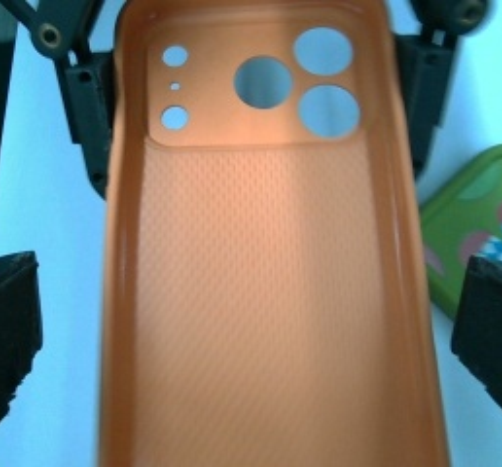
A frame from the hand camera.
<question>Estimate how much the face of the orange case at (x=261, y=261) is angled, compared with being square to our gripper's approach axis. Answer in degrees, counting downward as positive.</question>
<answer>-30</answer>
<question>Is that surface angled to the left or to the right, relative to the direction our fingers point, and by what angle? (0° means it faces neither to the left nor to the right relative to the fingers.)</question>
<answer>left by 5 degrees</answer>
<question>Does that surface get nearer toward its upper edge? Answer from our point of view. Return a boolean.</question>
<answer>false</answer>
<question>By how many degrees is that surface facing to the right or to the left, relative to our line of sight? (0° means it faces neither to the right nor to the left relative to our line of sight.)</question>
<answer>right by 4 degrees</answer>
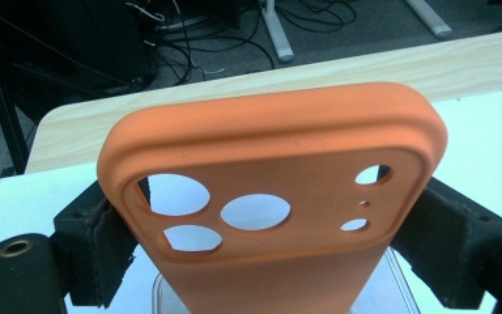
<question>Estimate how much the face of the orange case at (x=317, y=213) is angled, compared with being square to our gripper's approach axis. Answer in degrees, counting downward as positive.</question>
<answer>25</answer>
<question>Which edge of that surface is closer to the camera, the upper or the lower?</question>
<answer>upper</answer>
